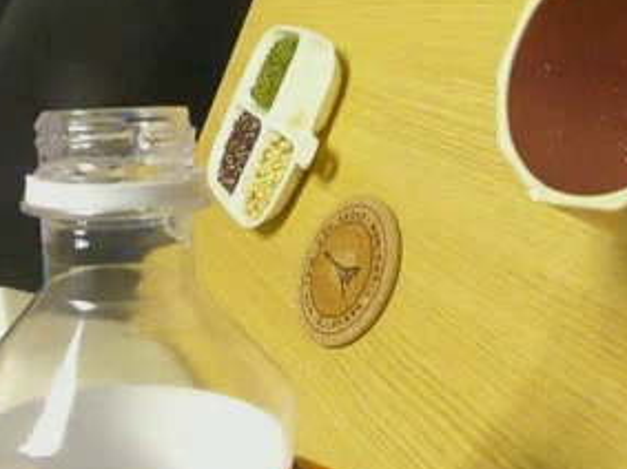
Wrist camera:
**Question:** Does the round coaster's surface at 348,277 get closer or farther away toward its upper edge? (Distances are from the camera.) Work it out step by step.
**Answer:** Normal (right, down, forward): (-0.77, -0.29, -0.56)
Result: Farther away.

